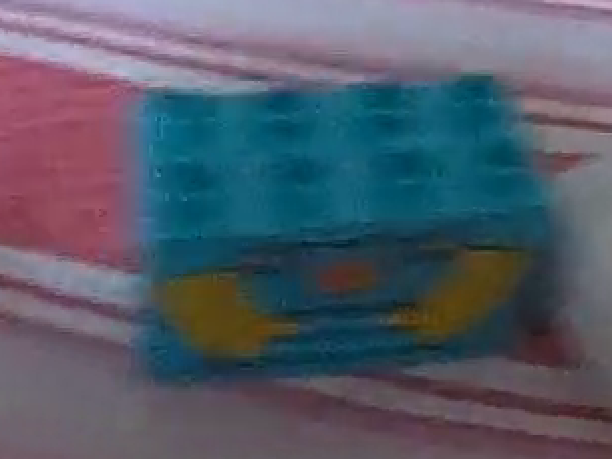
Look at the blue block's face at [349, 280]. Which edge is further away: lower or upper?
The lower edge.
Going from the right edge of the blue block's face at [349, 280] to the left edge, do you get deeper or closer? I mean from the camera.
Closer.
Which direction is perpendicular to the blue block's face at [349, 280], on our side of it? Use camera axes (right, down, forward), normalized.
x=0.16, y=0.71, z=-0.69
